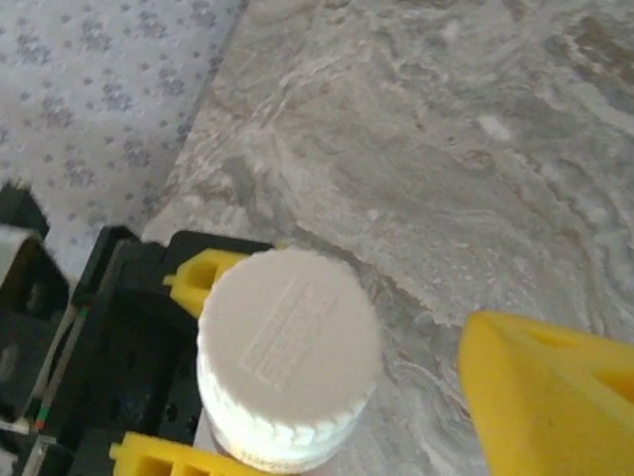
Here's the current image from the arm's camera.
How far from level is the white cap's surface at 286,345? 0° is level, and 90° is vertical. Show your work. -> Normal (right, down, forward): [0.14, -0.46, -0.88]
Up: [-0.65, -0.33, -0.68]
Result: 49°
